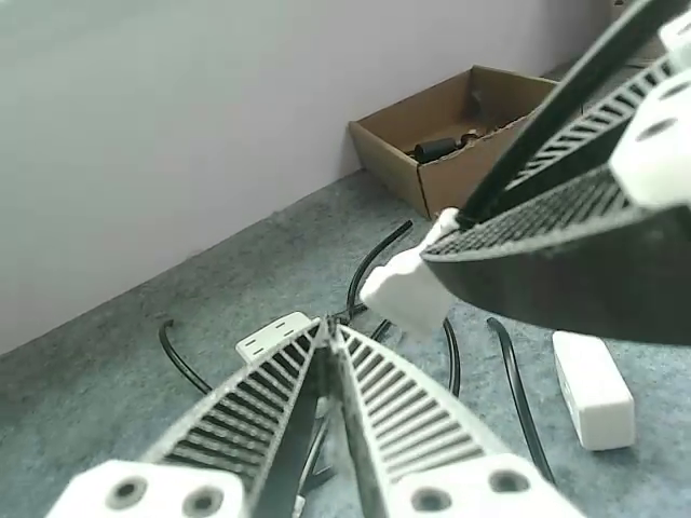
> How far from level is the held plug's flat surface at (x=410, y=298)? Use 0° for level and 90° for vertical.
87 degrees
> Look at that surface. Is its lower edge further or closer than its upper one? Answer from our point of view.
further
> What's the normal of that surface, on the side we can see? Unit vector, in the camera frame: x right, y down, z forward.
(-0.20, 0.57, -0.79)
